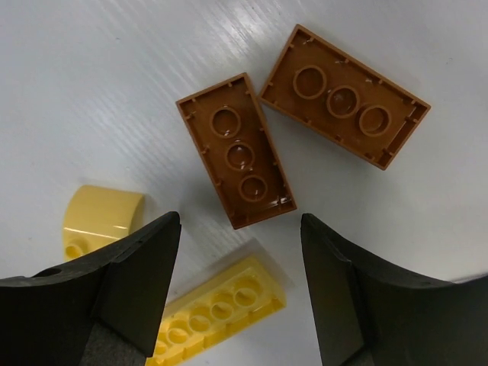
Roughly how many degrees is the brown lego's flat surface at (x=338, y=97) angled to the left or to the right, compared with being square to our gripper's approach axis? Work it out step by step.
Normal (right, down, forward): x=-0.14, y=0.38, z=-0.91
Fingers: x=0.02, y=-0.77, z=0.64
Result: to the left by 7 deg
